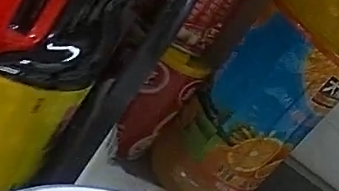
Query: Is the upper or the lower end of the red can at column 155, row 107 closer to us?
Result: the upper end
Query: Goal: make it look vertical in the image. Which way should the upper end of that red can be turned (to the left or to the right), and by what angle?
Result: turn it 36 degrees to the left
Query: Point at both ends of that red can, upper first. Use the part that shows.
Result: column 192, row 56 and column 119, row 158
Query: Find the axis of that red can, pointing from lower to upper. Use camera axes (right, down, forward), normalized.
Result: (0.54, -0.75, -0.38)
